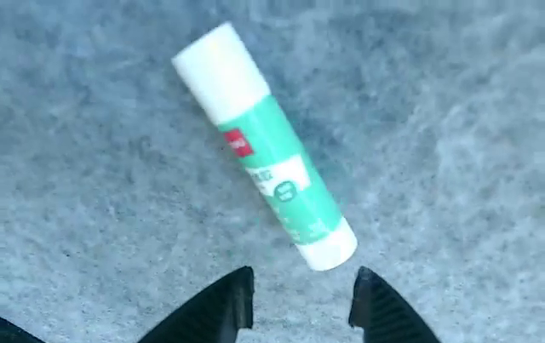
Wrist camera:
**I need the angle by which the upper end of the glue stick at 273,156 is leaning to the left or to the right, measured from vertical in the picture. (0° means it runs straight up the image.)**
left by 33 degrees

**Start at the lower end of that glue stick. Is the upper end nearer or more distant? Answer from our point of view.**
nearer

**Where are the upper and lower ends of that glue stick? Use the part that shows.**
197,39 and 342,263

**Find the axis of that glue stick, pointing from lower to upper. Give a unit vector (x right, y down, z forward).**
[-0.52, -0.79, -0.33]

